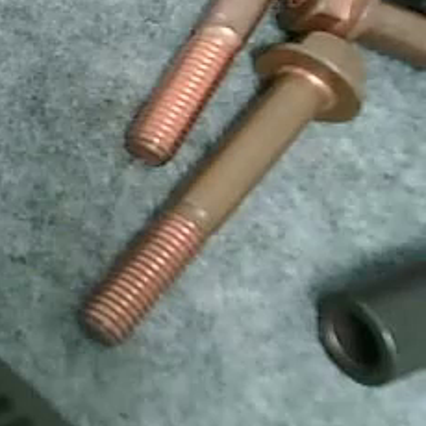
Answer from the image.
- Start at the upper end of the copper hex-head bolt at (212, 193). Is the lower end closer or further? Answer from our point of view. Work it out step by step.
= Ends: lower (92, 335); upper (342, 38)
Axis, upper to lower (right, down, forward): [-0.56, 0.73, -0.39]
Result: Closer.
